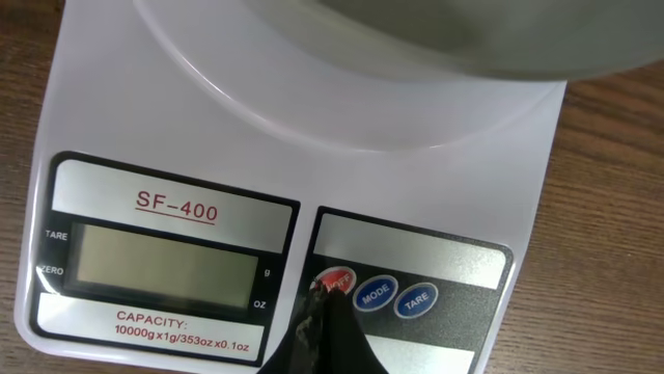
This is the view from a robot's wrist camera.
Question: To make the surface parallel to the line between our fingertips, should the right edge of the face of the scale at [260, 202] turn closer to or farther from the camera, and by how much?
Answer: Turn it closer to the camera by 7 deg

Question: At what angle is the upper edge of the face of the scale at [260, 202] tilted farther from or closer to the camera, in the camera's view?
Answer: Closer by 11 deg

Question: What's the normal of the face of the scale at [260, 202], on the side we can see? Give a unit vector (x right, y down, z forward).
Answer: [0.13, 0.14, -0.98]

